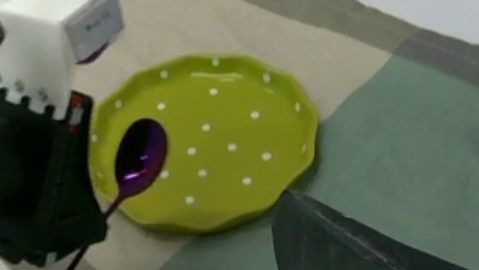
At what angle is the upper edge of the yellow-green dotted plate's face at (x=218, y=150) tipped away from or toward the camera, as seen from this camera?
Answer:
40° away from the camera
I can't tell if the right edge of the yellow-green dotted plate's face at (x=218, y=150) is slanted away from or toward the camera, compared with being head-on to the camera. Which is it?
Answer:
toward the camera
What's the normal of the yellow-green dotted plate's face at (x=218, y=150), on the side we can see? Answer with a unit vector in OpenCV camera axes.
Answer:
[-0.11, -0.66, -0.75]
